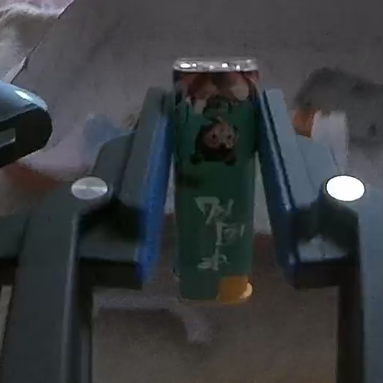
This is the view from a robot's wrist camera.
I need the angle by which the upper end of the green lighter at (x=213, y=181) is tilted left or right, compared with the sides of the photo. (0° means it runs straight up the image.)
1 deg right

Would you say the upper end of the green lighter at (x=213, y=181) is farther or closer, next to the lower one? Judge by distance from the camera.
closer

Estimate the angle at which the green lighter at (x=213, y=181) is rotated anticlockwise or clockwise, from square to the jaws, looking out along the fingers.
0 deg

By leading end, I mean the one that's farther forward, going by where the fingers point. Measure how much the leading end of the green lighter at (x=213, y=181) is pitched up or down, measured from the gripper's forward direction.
69 deg up

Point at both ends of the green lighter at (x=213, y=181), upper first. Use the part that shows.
(x=215, y=58) and (x=211, y=303)

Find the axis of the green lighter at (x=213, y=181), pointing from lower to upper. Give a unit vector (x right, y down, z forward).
[0.00, -0.94, -0.34]

